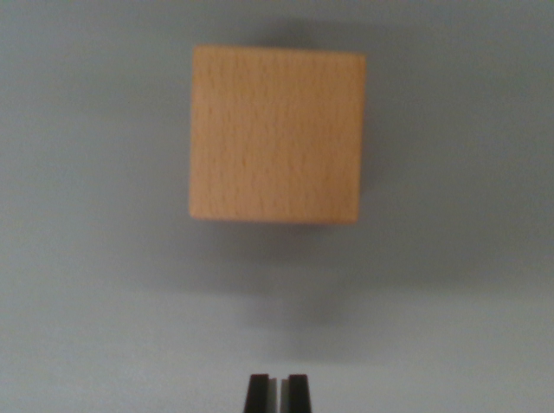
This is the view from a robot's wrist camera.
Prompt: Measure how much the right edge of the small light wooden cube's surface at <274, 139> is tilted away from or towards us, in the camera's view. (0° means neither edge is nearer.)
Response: Away by 2 deg.

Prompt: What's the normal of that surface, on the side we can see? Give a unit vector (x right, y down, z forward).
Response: x=0.03, y=0.06, z=-1.00

